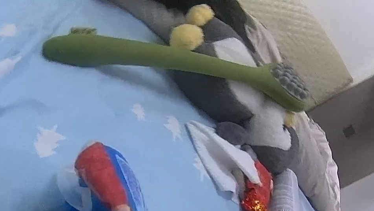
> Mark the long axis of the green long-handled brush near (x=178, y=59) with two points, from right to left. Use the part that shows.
(x=309, y=94) and (x=42, y=51)
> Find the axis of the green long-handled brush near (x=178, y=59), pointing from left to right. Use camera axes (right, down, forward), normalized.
x=0.77, y=0.04, z=0.64
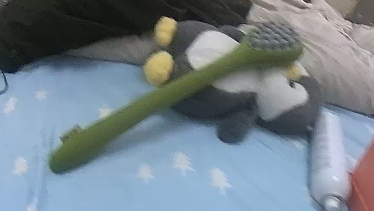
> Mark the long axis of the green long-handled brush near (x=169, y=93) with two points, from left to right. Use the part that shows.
(x=49, y=167) and (x=298, y=35)
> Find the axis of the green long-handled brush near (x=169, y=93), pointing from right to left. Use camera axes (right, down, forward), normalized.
x=-0.79, y=0.43, z=-0.43
